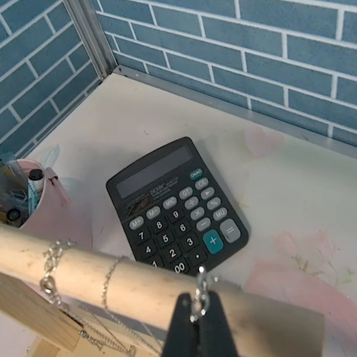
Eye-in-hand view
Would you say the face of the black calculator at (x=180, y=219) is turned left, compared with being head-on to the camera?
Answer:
yes
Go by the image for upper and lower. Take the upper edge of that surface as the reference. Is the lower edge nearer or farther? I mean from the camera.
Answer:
nearer
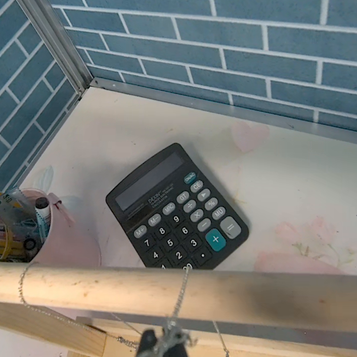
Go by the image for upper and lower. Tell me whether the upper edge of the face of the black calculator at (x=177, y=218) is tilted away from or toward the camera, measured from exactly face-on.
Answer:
away from the camera
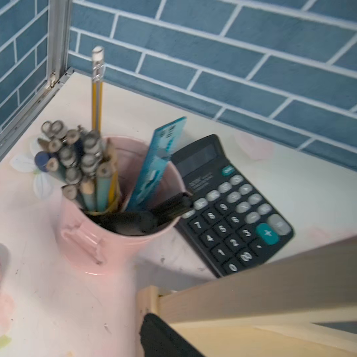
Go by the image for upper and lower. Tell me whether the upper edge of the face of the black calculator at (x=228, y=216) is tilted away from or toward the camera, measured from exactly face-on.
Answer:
away from the camera
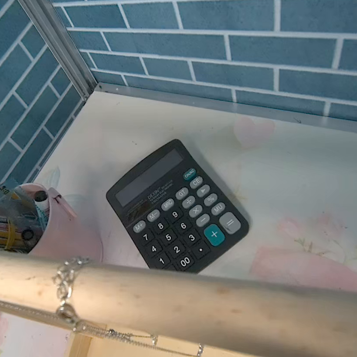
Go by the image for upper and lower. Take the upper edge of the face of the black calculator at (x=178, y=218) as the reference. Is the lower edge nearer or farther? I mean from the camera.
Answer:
nearer
